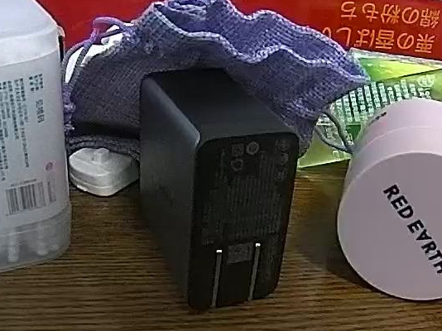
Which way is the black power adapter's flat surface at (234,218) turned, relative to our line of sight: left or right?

Right.

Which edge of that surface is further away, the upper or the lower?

Lower.

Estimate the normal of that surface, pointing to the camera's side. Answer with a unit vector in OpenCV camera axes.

[0.37, 0.45, -0.81]

